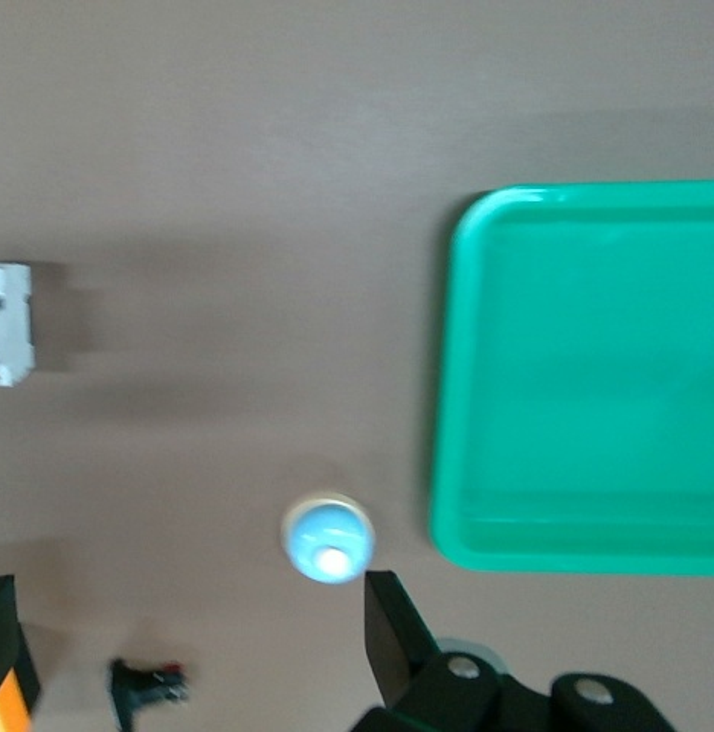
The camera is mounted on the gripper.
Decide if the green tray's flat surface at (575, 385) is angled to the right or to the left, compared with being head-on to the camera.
to the right
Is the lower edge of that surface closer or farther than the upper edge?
farther
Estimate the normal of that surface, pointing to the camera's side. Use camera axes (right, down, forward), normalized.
(0.13, 0.26, -0.96)
